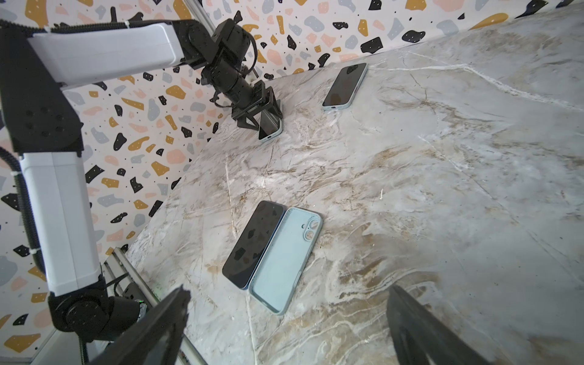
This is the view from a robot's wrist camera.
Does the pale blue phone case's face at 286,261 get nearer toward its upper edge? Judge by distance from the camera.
No.
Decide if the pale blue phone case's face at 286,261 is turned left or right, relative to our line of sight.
Left.
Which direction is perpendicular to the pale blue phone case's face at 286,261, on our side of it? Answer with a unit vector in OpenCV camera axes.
[-0.46, -0.58, -0.68]
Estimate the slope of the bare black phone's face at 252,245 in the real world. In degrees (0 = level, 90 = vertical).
1°.
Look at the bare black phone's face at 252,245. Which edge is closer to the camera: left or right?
The right edge.
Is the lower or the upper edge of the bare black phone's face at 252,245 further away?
The upper edge.
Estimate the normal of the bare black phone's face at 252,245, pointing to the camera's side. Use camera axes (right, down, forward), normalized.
[-0.46, -0.56, -0.68]
